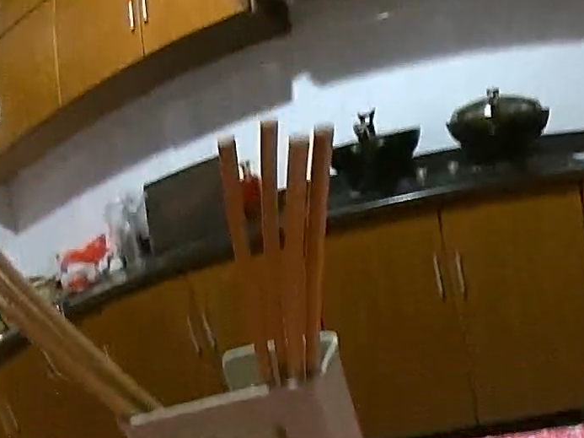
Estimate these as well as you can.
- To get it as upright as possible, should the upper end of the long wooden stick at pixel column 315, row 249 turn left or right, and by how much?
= Turn it 14° left.
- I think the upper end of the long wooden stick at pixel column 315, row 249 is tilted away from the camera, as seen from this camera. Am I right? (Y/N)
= N
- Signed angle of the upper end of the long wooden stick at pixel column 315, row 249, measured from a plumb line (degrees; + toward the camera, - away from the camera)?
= 26
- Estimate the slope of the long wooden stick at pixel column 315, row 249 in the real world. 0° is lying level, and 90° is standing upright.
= 61°.
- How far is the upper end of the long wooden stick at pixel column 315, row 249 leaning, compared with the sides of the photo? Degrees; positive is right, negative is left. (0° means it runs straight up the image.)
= 3
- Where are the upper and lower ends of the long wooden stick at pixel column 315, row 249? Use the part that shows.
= column 324, row 125 and column 313, row 375
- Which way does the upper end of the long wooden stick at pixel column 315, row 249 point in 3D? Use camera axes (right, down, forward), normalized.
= [0.00, -0.88, -0.48]
